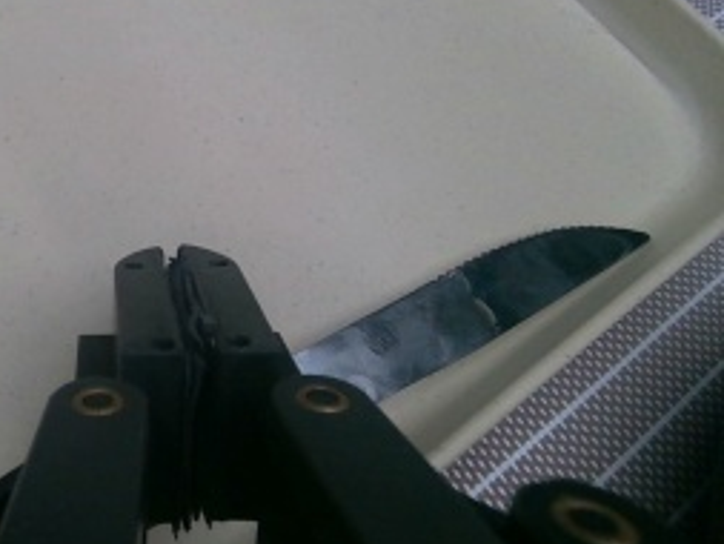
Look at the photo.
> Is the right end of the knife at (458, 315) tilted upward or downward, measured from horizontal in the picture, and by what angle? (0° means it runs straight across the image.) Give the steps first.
Ends: right (637, 222); left (312, 391)
Result: 28° up
